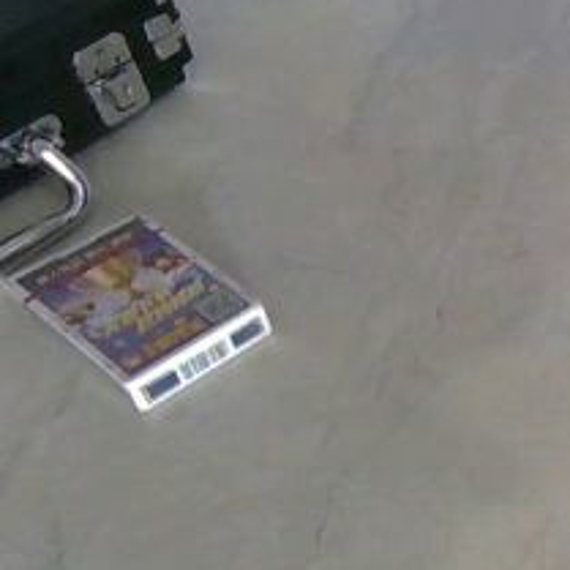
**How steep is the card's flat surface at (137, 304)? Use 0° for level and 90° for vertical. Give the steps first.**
Normal (right, down, forward): (-0.24, -0.68, -0.69)
Up: (-0.24, -0.71, -0.67)
Result: 2°

